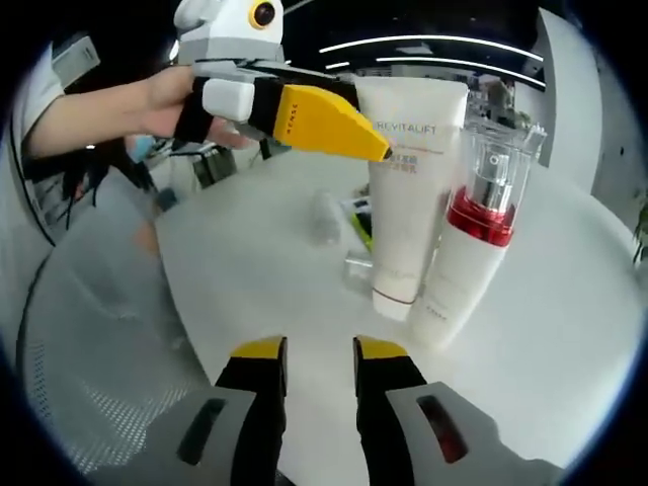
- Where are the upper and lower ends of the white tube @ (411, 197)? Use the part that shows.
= (420, 76) and (382, 316)
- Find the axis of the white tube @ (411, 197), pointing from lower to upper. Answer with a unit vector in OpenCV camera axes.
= [-0.04, -0.80, -0.60]
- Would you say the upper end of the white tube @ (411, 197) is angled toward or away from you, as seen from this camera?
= toward me
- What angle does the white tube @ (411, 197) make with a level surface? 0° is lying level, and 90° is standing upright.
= 85 deg
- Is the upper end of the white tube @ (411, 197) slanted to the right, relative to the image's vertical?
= yes
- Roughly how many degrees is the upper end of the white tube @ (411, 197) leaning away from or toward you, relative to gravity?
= 4 deg away from me
